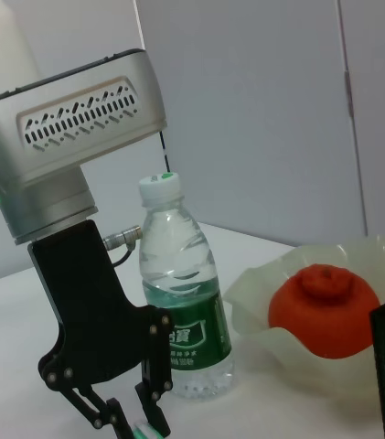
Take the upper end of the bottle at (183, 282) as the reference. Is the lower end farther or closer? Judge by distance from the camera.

Farther

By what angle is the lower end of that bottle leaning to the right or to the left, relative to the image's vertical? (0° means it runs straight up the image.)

To the right by 16 degrees

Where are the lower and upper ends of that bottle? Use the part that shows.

(215, 397) and (153, 175)

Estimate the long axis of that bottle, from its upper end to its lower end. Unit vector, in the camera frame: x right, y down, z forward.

[0.26, 0.95, 0.16]

